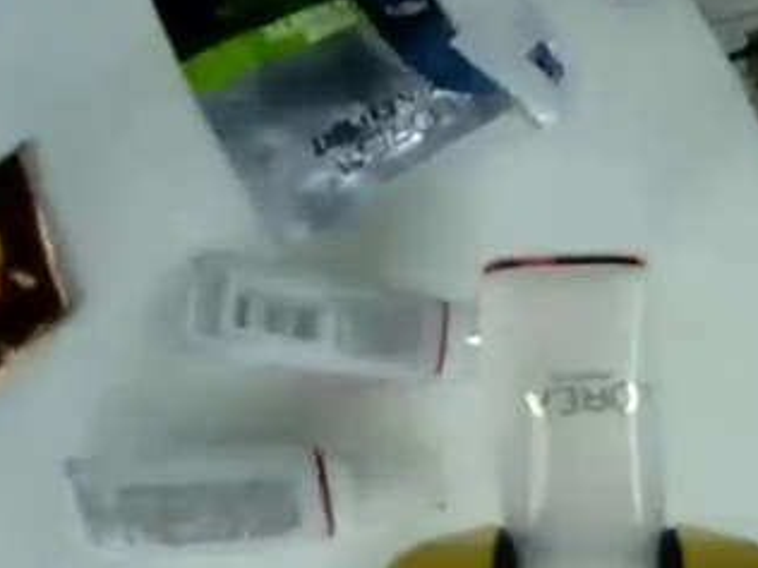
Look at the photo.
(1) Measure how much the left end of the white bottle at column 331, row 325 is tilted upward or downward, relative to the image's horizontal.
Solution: Up by 9 degrees
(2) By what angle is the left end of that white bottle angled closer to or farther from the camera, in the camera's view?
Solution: Closer by 15 degrees
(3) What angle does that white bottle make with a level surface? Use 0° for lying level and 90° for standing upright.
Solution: 0 degrees
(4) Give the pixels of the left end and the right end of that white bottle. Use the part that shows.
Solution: column 187, row 301 and column 477, row 347
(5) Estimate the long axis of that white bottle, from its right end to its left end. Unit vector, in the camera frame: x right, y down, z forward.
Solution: [-0.93, -0.18, -0.31]
